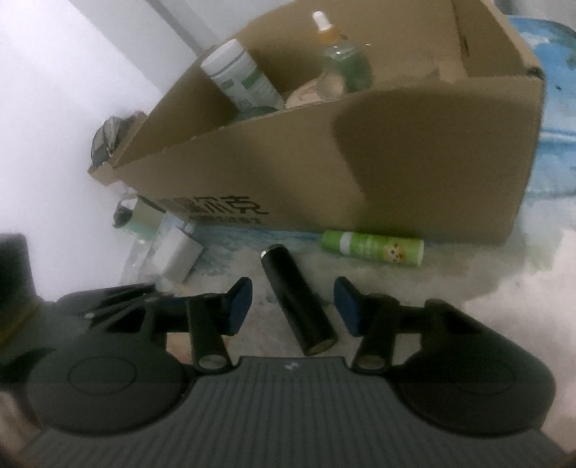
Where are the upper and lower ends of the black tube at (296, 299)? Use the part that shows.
(268, 246) and (325, 350)
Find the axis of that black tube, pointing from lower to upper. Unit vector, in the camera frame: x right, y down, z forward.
(-0.39, -0.61, 0.69)
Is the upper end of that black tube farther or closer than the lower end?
farther
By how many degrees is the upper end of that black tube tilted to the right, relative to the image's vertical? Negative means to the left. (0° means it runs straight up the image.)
-29
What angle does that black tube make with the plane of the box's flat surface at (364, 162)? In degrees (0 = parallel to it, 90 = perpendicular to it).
40°
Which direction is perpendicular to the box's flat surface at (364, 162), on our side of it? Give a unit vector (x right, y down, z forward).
(-0.31, 0.90, -0.31)
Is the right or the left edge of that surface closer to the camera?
the right edge
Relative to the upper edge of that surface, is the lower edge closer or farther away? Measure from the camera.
farther away
